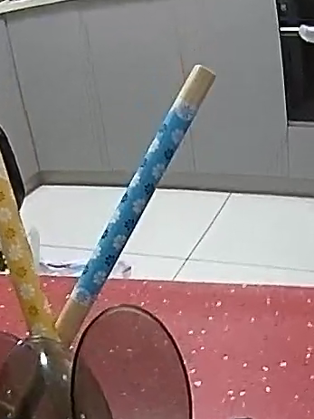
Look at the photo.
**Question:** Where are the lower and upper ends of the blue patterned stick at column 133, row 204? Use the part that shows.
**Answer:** column 60, row 340 and column 206, row 68

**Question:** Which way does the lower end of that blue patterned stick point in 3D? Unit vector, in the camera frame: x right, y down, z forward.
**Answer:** [-0.47, 0.88, -0.09]

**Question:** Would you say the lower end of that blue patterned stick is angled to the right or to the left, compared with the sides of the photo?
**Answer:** To the left

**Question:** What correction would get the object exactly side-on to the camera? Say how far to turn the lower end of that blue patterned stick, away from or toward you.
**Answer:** Turn it 5 degrees away from me

